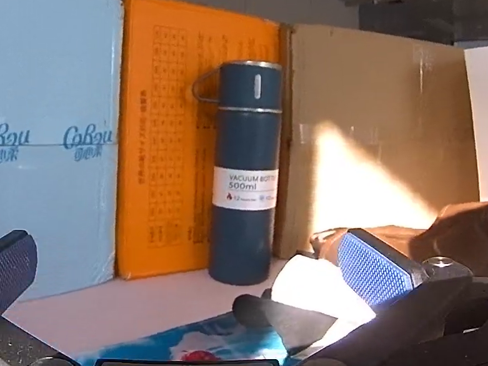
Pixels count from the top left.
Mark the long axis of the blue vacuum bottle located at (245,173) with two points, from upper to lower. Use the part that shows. (248,60) and (240,285)
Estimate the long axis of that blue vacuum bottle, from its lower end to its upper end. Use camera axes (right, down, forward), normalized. (0.03, -0.99, -0.16)
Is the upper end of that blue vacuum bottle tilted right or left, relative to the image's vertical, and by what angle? 2 degrees right
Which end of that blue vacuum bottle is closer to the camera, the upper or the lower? The upper end
